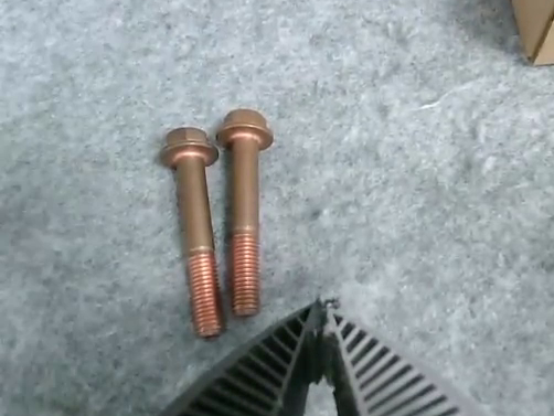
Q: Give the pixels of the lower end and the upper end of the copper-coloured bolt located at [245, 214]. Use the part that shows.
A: [245, 316] and [244, 110]
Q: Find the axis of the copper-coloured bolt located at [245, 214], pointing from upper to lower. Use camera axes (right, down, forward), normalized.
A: [0.02, 0.94, -0.35]
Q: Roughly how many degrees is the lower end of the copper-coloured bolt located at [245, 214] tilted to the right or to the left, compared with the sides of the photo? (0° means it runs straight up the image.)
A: 0 degrees
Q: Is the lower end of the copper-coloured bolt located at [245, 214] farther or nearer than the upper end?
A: nearer
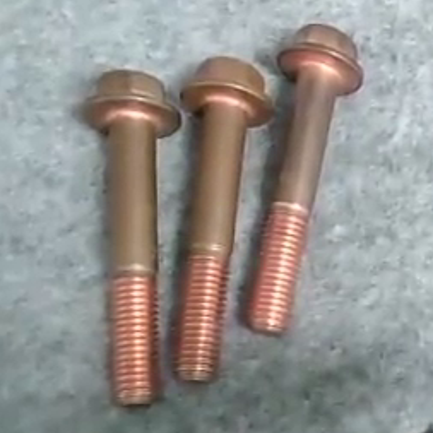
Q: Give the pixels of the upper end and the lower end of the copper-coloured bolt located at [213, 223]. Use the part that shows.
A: [232, 58] and [194, 381]
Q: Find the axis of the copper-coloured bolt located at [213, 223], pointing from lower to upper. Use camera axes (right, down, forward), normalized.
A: [0.13, -0.93, 0.33]
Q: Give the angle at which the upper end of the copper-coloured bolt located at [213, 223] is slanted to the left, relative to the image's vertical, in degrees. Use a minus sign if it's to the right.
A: -7
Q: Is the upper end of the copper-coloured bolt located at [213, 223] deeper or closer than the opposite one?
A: deeper
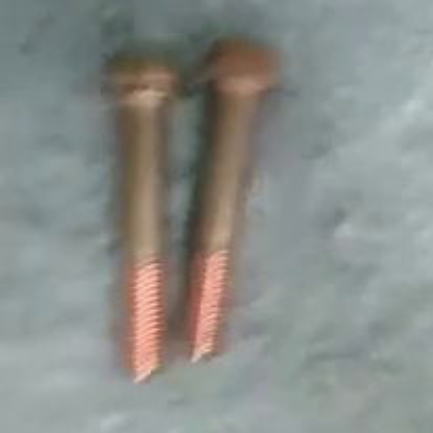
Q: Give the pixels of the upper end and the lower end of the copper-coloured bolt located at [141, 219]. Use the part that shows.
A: [139, 57] and [143, 381]
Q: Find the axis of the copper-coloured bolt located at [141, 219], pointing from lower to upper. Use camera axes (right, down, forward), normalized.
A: [0.00, -1.00, -0.04]
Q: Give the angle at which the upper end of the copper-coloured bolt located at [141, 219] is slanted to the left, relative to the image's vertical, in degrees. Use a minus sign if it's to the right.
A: 1
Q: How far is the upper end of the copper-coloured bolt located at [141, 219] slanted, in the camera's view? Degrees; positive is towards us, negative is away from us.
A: 2
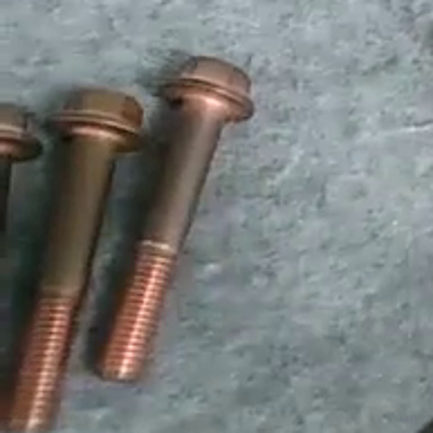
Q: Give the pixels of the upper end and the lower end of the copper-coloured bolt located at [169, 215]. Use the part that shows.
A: [220, 59] and [116, 380]
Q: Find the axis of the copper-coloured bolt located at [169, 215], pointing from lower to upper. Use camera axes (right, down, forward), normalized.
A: [0.25, -0.94, 0.25]
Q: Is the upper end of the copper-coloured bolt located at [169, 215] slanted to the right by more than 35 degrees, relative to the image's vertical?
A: no
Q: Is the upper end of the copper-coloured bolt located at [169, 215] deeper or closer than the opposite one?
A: deeper
